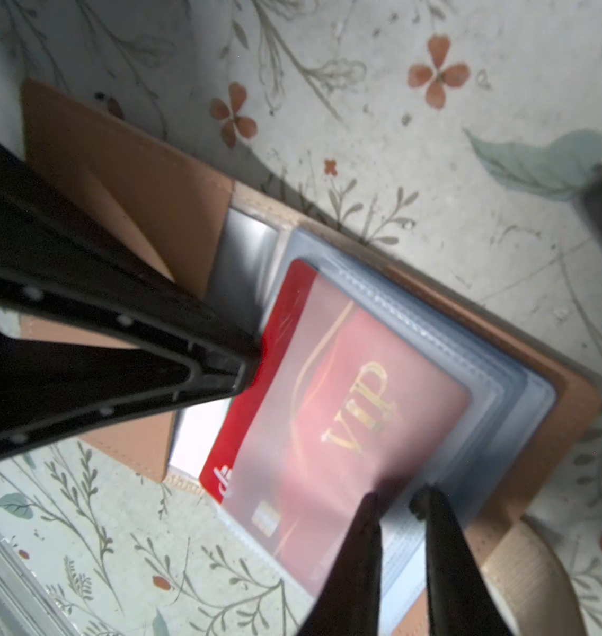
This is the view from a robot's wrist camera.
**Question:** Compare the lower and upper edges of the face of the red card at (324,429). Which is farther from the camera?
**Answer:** lower

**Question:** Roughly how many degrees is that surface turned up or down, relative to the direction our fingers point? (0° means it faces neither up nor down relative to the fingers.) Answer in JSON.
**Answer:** {"direction": "up", "degrees": 16}

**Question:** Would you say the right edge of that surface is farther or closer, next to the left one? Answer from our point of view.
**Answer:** closer

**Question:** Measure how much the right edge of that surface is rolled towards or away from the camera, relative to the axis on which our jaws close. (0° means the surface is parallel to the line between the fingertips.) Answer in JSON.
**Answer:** {"direction": "towards", "degrees": 16}

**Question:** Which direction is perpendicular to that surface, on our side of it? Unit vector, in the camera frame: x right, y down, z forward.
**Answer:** (-0.54, 0.19, -0.82)

